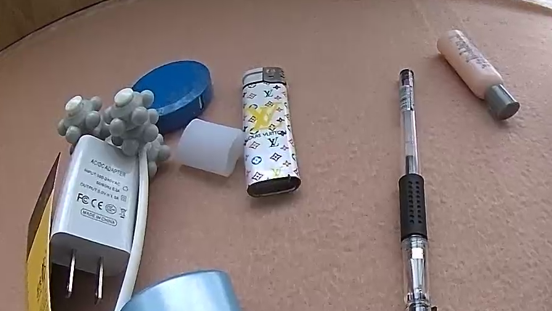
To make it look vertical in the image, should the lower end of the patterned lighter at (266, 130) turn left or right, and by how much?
Turn it 3 degrees left.

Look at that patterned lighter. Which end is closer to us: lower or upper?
Lower.

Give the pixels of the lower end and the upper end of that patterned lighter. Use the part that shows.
(271, 194) and (264, 67)

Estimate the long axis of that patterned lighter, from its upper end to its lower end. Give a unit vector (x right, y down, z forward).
[0.09, 0.72, -0.68]

